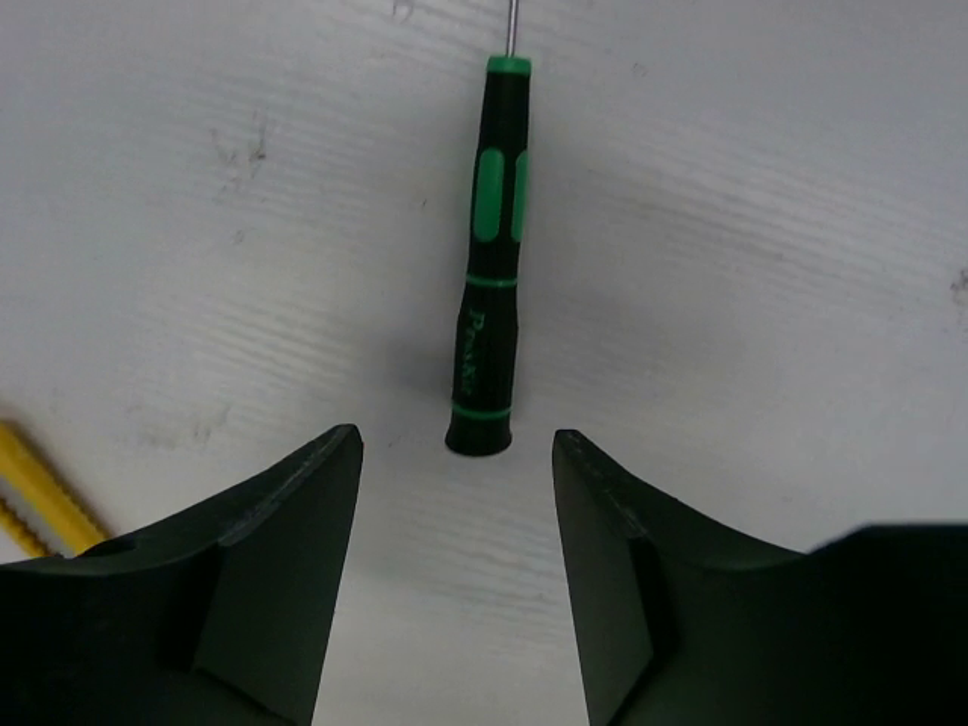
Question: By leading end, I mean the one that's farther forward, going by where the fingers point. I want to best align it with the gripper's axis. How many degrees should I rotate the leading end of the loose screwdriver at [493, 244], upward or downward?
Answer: Turn it 59° down.

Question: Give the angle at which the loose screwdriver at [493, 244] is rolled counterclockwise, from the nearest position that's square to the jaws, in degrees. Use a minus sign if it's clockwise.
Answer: -5

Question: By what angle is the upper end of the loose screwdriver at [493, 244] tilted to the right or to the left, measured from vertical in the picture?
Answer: 5° right.

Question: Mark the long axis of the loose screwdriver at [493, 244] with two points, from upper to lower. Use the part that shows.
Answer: [514, 0] and [476, 456]

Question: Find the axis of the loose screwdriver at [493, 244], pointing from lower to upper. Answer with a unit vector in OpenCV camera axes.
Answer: (0.08, -0.95, -0.31)

